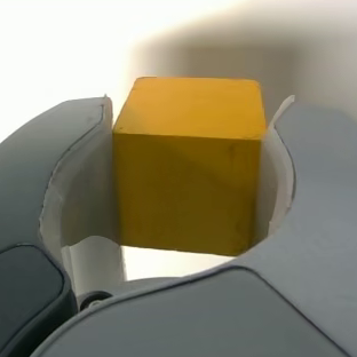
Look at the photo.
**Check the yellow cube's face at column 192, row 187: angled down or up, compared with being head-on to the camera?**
Down

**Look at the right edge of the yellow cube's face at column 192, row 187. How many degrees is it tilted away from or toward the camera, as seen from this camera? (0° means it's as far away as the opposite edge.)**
6 deg toward the camera

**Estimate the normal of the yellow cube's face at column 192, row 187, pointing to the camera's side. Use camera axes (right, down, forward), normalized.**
x=-0.11, y=0.50, z=-0.86

